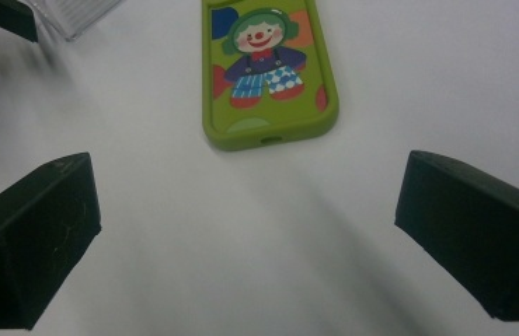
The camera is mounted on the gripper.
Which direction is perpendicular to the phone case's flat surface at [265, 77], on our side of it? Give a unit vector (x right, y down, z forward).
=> (-0.19, -0.40, -0.90)
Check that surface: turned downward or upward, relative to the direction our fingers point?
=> upward
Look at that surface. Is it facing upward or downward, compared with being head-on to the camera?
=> upward
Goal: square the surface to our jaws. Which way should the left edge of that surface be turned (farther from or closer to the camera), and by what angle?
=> turn it closer to the camera by 17 degrees
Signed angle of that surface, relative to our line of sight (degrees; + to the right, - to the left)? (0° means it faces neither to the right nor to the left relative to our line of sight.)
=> -14
